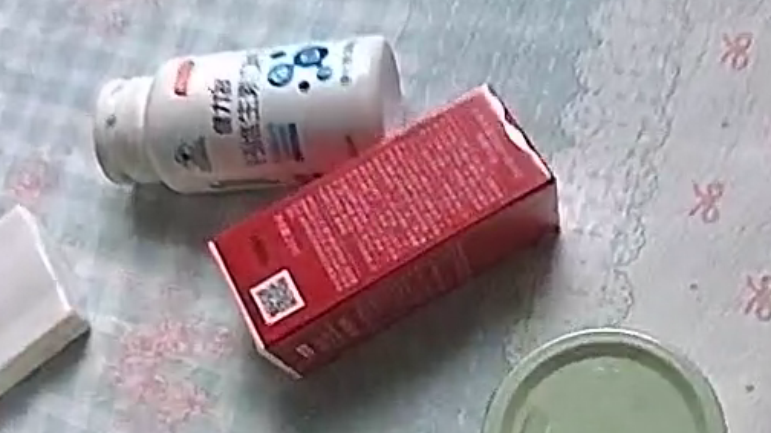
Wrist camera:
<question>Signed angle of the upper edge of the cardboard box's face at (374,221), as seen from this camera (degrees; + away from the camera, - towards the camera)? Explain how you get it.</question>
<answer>Normal (right, down, forward): x=-0.19, y=-0.35, z=-0.92
Result: 21</answer>
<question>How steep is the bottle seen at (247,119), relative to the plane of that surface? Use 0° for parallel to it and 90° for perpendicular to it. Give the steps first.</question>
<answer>Ends: right (401,92); left (93,148)
Axis, left to right (right, down, forward): x=0.97, y=-0.13, z=-0.22
Other normal: x=-0.19, y=-0.35, z=-0.92
Result: 4°</answer>
